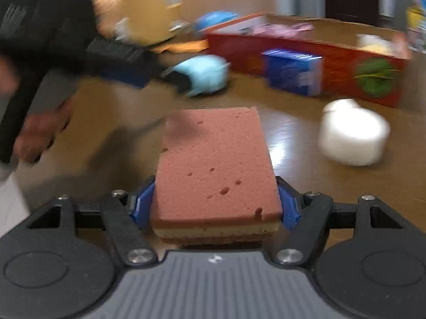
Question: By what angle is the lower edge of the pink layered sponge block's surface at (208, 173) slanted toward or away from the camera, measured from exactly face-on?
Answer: toward by 40°

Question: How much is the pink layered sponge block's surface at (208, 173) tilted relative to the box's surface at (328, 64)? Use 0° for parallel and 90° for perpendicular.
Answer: 90°

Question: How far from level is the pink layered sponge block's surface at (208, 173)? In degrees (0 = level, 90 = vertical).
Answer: 7°

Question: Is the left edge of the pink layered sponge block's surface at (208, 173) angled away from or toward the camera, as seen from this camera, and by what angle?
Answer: away by 5°

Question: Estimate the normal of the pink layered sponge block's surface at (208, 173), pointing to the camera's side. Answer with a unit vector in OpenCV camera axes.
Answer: x=-0.05, y=-0.69, z=-0.72

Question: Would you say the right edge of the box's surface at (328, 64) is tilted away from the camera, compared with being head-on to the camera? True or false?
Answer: false

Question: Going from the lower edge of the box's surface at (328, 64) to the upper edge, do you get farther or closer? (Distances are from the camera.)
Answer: closer

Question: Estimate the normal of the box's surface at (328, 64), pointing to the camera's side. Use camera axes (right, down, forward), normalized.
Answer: x=-0.58, y=0.61, z=-0.54

